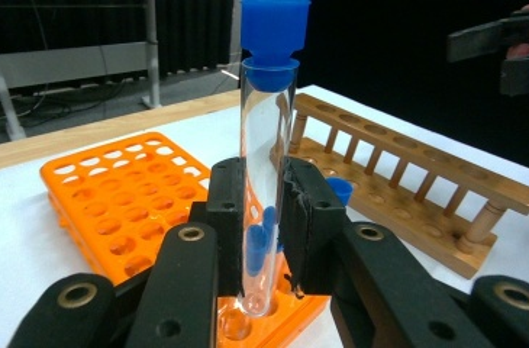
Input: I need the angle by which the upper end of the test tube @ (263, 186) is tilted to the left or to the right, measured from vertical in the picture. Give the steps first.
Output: Ends: upper (269, 58); lower (257, 316)
Result: right by 2°
